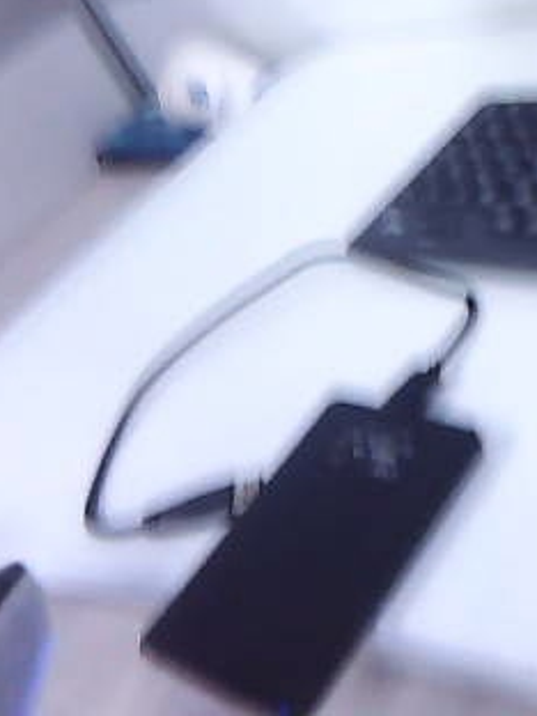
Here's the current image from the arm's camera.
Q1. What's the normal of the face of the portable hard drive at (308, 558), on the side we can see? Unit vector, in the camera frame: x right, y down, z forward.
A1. x=-0.49, y=-0.69, z=-0.54

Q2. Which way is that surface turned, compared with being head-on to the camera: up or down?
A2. up

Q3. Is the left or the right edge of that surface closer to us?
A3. right

